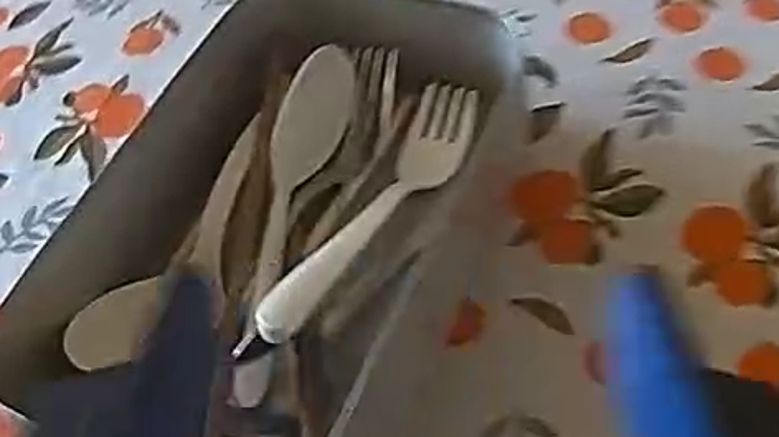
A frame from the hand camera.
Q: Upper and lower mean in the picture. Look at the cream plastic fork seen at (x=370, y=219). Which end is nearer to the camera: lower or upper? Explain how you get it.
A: Ends: lower (x=259, y=340); upper (x=479, y=97)
Axis, upper to lower (right, down, forward): [-0.40, 0.46, -0.79]
Result: Lower
